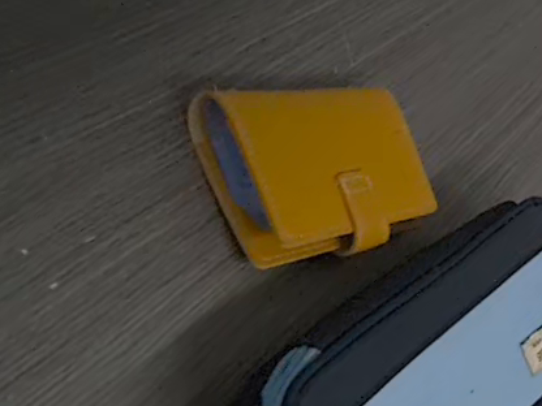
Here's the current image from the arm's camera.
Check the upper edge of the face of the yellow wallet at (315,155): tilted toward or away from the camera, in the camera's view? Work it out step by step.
Normal (right, down, forward): (0.60, -0.37, -0.71)
Result: Away from the camera
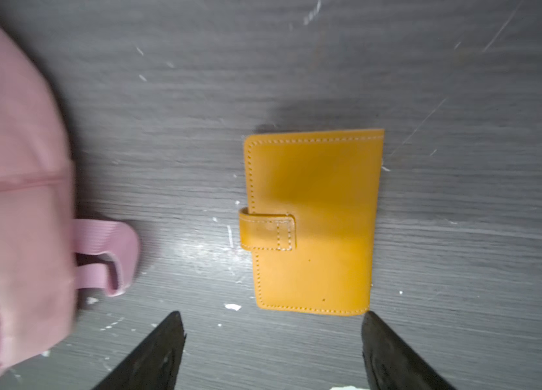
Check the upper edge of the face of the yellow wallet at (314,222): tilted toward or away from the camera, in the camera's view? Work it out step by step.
Normal (right, down, forward): (-0.16, 0.26, -0.95)
Result: Toward the camera
